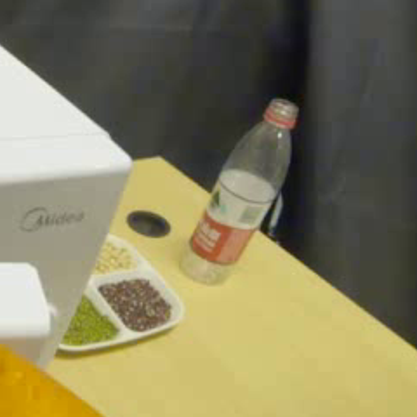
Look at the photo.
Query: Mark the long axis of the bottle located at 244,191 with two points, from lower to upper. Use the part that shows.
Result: 197,280 and 284,100
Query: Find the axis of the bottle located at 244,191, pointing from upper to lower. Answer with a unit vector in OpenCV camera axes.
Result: (-0.37, 0.86, 0.35)
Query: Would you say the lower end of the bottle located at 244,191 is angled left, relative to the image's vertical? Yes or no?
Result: yes
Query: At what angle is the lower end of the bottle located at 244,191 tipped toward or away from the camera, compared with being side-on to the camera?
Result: 18° away
